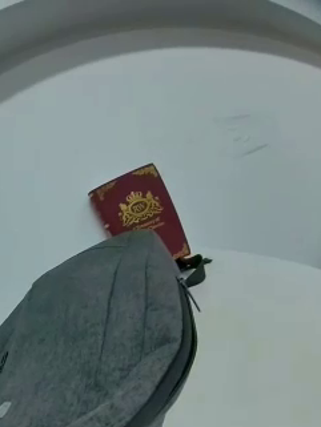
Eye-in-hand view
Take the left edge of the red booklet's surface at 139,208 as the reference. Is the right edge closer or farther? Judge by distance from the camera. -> Farther
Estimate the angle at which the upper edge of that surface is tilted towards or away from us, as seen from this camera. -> 6° away
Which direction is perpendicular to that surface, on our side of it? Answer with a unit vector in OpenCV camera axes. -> [0.27, -0.08, -0.96]
